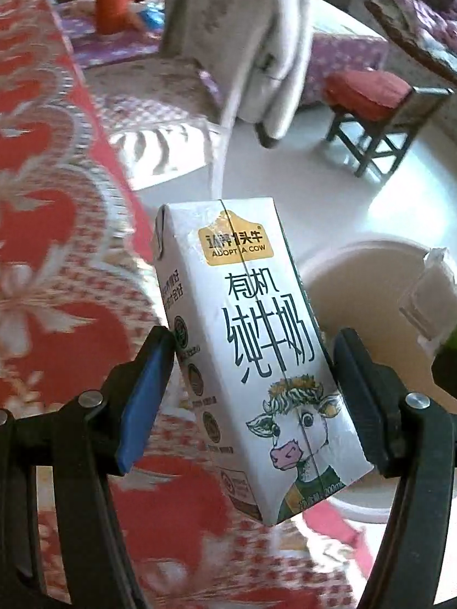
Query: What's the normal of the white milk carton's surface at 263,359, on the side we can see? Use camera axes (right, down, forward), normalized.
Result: (0.28, -0.31, -0.91)
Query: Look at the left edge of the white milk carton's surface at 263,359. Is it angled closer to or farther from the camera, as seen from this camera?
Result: closer to the camera
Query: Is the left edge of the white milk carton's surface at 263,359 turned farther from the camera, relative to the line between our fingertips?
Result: no
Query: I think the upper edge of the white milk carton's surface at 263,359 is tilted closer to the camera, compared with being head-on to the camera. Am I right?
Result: no
